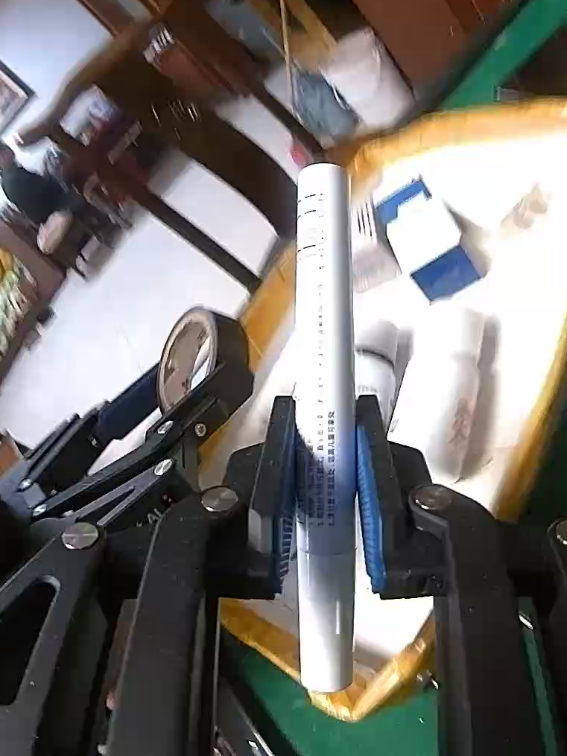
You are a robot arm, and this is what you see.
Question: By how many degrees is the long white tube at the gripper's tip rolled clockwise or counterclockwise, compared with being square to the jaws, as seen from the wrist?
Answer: 1° CCW

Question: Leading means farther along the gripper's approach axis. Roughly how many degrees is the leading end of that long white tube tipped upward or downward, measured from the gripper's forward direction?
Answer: 57° up

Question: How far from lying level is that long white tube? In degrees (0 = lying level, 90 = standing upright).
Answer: 19°

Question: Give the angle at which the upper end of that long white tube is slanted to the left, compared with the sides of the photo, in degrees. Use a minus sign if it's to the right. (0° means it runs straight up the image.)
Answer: 1

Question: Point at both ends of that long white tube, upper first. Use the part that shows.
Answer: (323, 164) and (328, 691)

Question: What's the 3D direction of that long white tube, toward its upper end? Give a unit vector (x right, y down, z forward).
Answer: (0.01, -0.99, 0.12)

